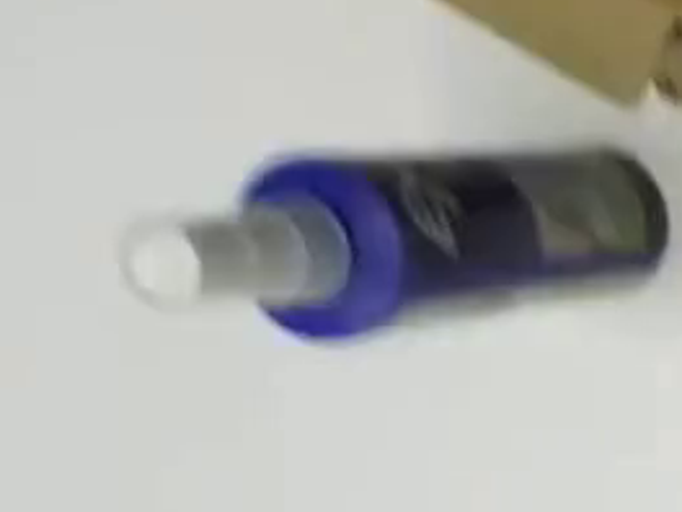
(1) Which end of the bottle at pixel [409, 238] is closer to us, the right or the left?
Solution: the left end
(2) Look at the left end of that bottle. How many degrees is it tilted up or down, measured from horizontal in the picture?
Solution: 7 degrees down
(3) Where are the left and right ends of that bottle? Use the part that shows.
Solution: [125, 273] and [665, 207]
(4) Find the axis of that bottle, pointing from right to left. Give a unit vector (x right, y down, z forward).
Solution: x=-0.71, y=0.13, z=-0.69
